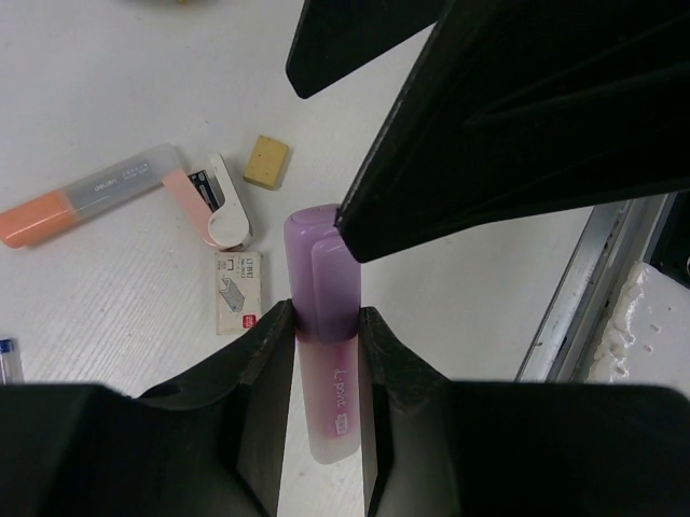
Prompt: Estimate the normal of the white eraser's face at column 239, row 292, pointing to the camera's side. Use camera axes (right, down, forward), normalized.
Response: x=0.16, y=-0.12, z=-0.98

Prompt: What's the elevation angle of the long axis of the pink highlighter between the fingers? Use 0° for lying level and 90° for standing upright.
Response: 40 degrees

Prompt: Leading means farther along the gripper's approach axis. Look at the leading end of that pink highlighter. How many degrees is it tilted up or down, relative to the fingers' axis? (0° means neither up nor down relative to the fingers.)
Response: Up by 74 degrees

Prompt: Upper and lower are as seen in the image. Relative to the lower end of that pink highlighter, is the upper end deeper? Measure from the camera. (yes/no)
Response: No

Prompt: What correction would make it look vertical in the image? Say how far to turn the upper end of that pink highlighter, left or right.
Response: Turn it right by 5 degrees

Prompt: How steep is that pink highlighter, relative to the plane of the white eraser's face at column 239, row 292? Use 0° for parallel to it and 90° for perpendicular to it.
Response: 39 degrees

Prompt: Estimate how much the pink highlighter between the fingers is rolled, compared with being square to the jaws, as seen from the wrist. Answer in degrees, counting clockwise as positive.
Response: -3

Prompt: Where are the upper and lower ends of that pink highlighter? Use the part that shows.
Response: column 315, row 206 and column 339, row 462

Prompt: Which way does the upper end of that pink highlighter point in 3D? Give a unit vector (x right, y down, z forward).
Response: x=-0.05, y=-0.83, z=-0.55

